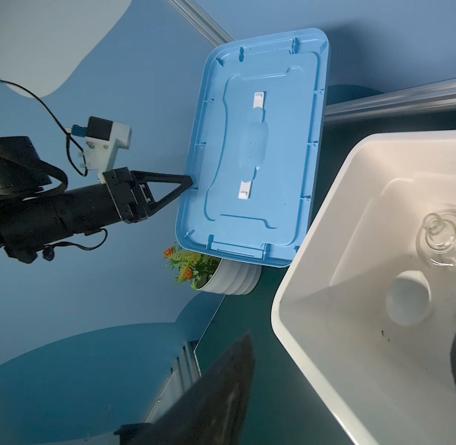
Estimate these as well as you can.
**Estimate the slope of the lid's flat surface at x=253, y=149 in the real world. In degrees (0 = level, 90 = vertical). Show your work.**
Normal (right, down, forward): (-0.72, -0.10, -0.68)
Up: (-0.84, -0.44, -0.32)
Result: 29°

